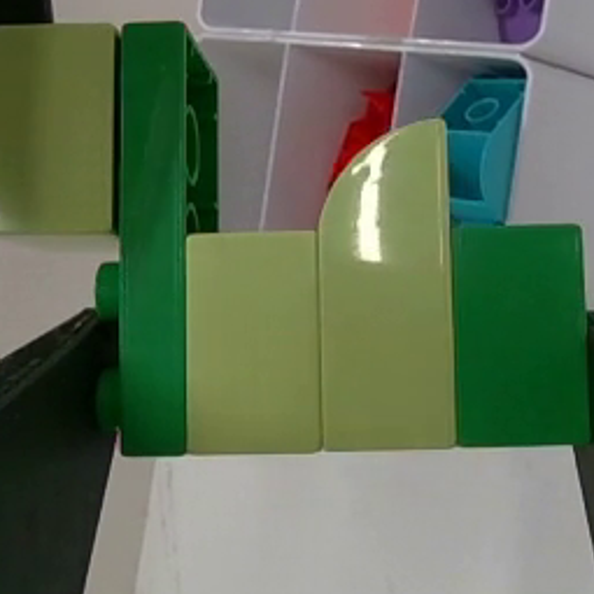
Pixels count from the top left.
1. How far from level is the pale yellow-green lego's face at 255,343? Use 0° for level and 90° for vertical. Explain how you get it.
Normal (right, down, forward): (-0.09, -0.02, -1.00)
Up: (-0.85, -0.07, -0.53)
Result: 53 deg
